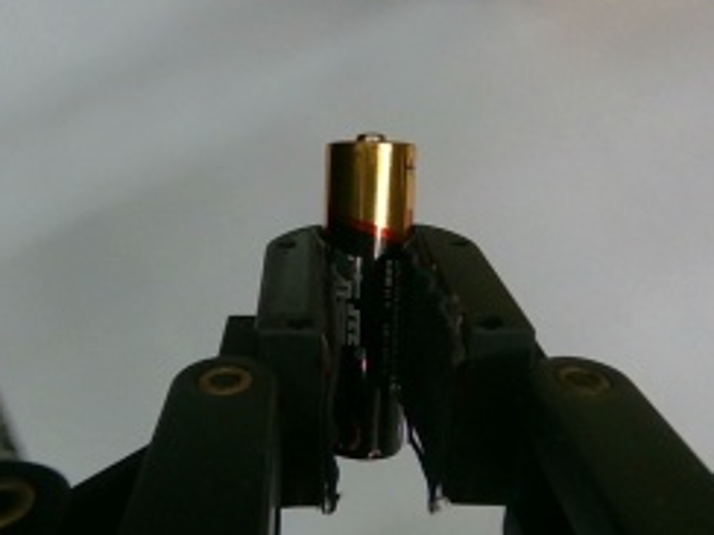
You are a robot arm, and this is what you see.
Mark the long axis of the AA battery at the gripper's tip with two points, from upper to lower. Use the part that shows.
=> column 371, row 135 and column 367, row 458
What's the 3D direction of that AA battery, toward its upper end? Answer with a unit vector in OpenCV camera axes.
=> x=0.01, y=-1.00, z=-0.08
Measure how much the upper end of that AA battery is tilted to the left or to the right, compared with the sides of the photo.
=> To the right by 1 degree
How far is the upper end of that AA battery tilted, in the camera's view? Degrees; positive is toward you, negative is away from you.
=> 7
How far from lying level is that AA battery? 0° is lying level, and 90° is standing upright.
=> 8 degrees
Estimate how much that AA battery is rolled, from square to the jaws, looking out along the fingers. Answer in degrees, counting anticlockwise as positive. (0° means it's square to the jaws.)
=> 0
